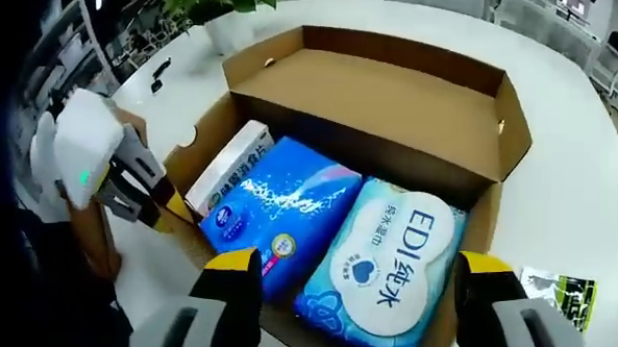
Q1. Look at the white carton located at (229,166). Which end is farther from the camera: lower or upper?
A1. the upper end

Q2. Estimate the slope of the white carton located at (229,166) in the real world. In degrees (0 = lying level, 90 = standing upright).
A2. 1 deg

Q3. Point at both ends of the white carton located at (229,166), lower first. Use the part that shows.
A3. (195,209) and (267,126)

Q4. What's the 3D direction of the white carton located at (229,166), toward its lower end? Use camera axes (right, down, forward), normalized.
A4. (-0.58, 0.74, -0.35)

